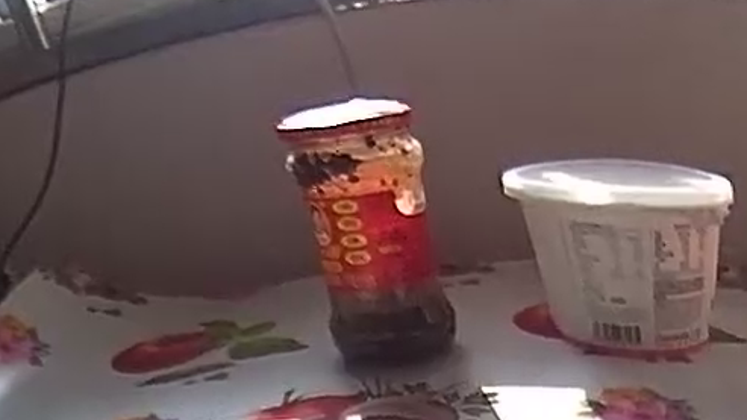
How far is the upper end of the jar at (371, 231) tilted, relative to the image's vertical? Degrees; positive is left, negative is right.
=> 13
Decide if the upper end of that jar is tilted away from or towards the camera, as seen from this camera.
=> Towards the camera
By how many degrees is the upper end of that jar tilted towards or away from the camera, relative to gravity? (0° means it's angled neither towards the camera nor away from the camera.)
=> 0°
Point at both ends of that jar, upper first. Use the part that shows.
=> (340, 101) and (398, 363)
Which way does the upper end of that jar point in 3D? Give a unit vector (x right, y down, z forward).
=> x=-0.17, y=-0.97, z=-0.19
